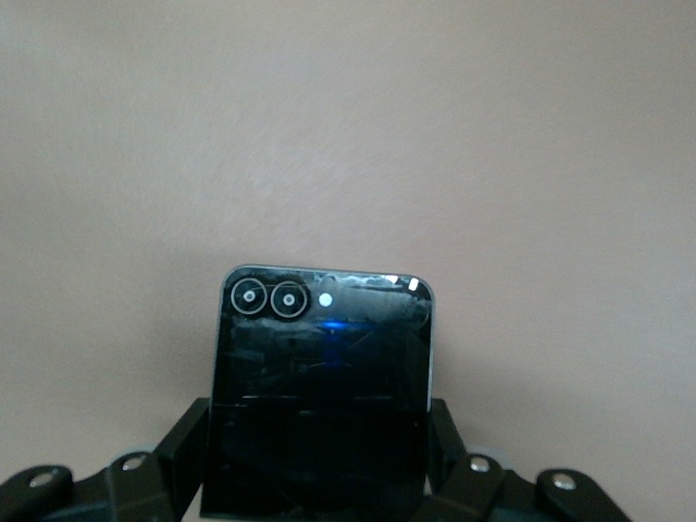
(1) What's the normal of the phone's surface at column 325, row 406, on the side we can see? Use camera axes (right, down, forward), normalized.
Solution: [0.03, -0.12, -0.99]
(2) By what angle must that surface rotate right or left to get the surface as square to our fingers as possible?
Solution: Turn it 2 degrees left.
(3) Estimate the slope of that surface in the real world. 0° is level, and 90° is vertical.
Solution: 5 degrees.
